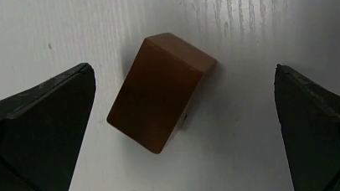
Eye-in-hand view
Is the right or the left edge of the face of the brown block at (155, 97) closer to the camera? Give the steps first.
Normal (right, down, forward): x=-0.33, y=0.26, z=-0.91
Result: right
